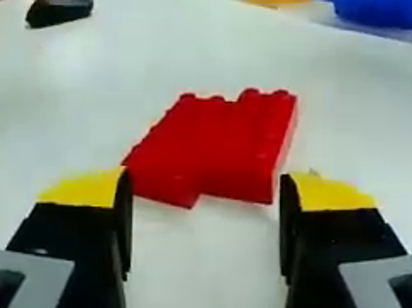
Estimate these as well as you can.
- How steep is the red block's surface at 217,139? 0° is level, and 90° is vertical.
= 3 deg
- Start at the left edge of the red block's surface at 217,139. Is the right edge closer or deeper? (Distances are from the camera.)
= closer
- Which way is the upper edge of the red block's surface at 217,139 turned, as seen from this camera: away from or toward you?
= away from me
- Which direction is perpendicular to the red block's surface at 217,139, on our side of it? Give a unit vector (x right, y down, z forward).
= (-0.13, -0.75, -0.64)
